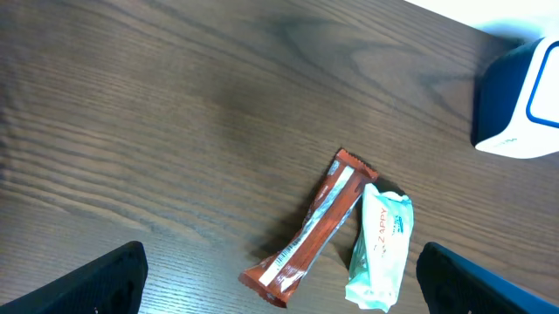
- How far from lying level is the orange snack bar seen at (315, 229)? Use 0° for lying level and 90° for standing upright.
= 10 degrees
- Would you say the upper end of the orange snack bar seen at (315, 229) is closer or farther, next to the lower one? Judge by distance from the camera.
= Farther
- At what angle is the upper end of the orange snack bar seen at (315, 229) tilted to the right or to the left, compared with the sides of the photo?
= 35 degrees to the right
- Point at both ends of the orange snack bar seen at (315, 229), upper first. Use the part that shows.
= (361, 161) and (264, 302)
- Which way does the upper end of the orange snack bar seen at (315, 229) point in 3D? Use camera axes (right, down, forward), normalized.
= x=0.60, y=-0.70, z=0.38
